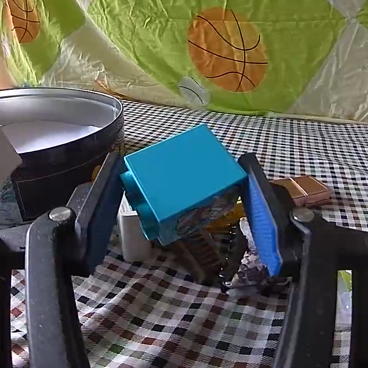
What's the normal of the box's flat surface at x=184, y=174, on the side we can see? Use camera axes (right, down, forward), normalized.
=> [0.02, -0.47, -0.88]
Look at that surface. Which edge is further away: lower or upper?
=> upper
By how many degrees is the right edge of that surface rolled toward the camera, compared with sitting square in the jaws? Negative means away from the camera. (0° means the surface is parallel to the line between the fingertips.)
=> 0
